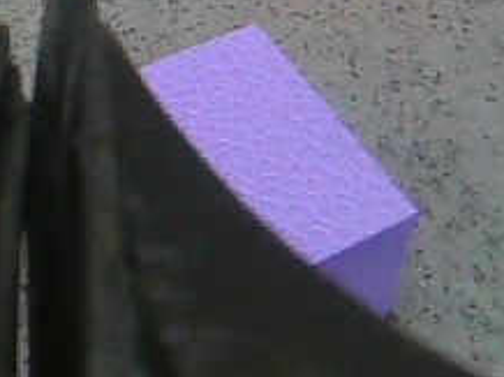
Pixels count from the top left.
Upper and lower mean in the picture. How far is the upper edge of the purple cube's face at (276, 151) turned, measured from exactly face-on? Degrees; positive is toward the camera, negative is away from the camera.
-38
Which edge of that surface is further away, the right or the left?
The right edge.
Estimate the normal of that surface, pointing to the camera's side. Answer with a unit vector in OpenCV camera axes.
[0.13, -0.58, -0.80]
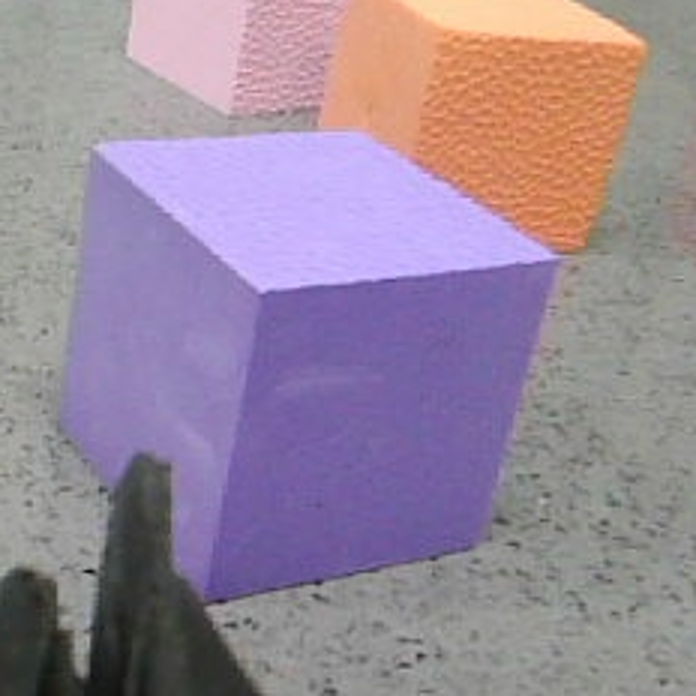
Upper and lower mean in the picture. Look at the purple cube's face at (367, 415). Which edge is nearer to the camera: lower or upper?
The upper edge.
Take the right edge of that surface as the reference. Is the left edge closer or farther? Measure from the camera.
Closer.
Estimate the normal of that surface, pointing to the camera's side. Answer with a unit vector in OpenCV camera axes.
[0.55, 0.44, -0.71]
